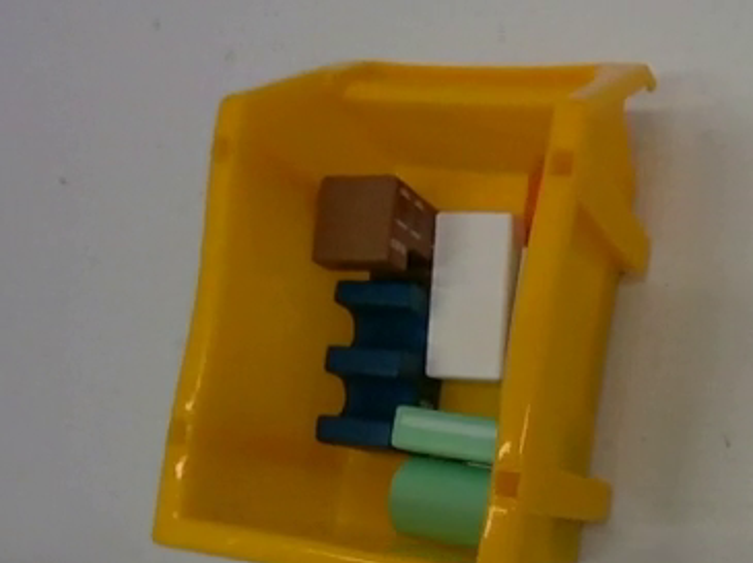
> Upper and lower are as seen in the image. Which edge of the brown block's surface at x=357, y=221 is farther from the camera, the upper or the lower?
Upper
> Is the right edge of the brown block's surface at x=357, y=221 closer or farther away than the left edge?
Closer
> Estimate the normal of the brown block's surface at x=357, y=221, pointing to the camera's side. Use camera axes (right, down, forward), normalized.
[-0.55, -0.24, -0.80]
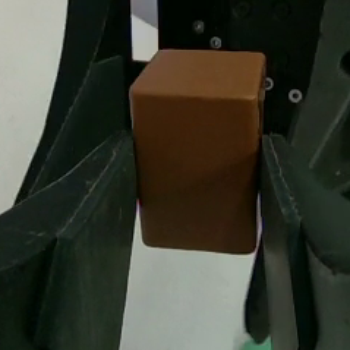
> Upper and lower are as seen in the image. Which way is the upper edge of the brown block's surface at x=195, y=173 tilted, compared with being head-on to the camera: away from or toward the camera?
Toward
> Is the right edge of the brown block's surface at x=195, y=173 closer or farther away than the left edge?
Closer
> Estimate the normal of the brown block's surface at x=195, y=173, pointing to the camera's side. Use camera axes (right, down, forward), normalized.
[-0.20, 0.51, -0.84]
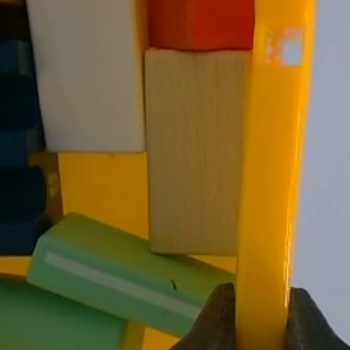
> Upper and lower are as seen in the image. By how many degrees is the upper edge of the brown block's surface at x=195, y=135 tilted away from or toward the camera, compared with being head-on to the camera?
Toward by 3 degrees
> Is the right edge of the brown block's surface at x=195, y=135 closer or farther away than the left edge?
Closer
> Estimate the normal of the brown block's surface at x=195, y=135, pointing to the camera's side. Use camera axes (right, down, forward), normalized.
[-0.25, 0.12, -0.96]
